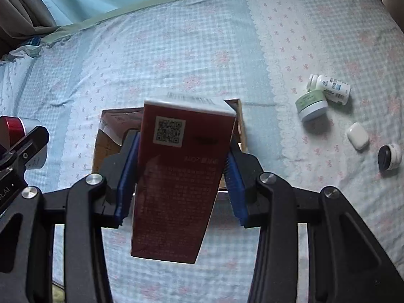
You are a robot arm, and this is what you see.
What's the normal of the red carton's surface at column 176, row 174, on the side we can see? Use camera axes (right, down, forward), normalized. [0.09, 0.35, -0.93]
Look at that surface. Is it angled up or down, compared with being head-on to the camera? down
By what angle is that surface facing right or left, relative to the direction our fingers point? 1 degree left
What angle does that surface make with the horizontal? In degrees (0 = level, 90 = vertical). 38 degrees
